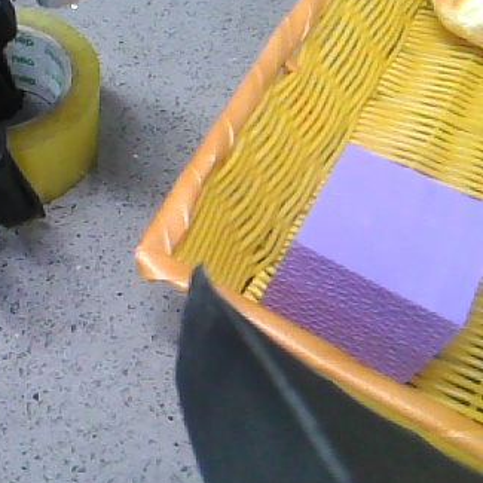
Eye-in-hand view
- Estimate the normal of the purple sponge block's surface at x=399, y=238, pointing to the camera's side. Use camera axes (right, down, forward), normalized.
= x=0.24, y=-0.55, z=-0.80
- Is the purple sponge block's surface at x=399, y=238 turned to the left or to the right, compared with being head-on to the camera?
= right
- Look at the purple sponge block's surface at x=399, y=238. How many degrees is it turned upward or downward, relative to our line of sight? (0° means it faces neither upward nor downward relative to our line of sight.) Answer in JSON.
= {"direction": "up", "degrees": 37}
